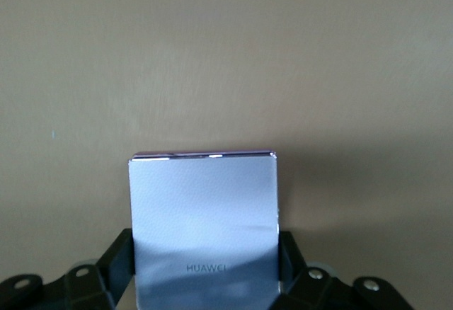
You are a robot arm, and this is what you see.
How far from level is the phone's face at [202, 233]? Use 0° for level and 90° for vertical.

4 deg

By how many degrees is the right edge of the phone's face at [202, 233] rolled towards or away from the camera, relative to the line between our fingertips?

0 deg

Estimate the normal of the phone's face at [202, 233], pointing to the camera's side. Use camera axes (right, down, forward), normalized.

x=0.01, y=0.06, z=-1.00

